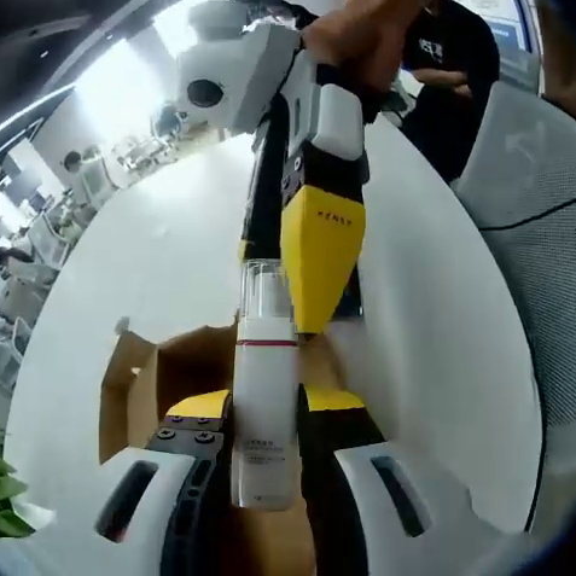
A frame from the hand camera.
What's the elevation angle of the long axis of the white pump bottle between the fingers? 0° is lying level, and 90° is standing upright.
11 degrees
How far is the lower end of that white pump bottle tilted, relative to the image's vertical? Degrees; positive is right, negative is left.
0
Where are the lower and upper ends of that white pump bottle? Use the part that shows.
(264, 511) and (265, 258)
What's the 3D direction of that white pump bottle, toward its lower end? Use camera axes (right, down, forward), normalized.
[0.04, 0.91, -0.41]
